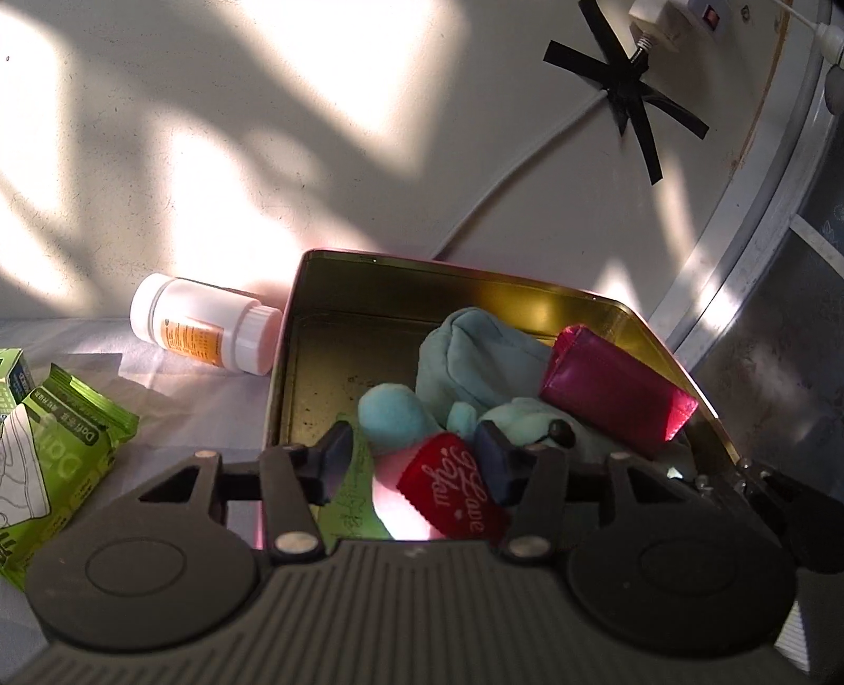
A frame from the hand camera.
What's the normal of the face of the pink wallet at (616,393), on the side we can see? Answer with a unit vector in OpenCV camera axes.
[-0.21, 0.01, -0.98]

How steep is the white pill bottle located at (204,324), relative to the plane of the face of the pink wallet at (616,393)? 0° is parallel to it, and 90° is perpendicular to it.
18 degrees

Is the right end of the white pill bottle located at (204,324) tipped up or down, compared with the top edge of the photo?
down

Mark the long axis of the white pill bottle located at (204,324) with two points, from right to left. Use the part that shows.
(277,349) and (132,299)

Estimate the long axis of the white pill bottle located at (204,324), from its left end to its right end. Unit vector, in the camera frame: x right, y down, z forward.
[0.95, 0.29, 0.11]

